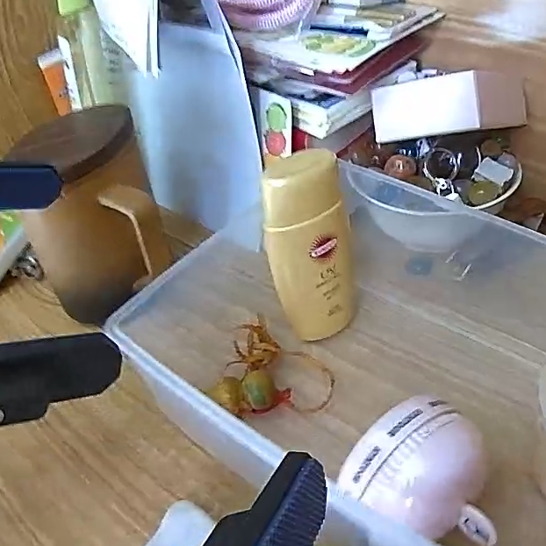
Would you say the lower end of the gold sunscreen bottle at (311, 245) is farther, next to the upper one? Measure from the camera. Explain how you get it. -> Ends: lower (325, 339); upper (300, 151)
Axis, upper to lower (right, down, forward): [0.17, 0.79, 0.59]
Result: yes
